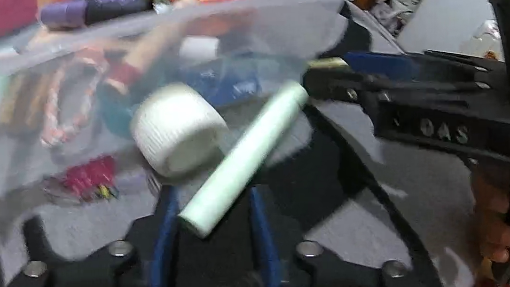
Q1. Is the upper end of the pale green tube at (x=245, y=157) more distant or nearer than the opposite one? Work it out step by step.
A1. Ends: upper (x=299, y=83); lower (x=189, y=229)
Axis, lower to upper (right, down, forward): x=0.48, y=-0.64, z=0.60
Result: more distant

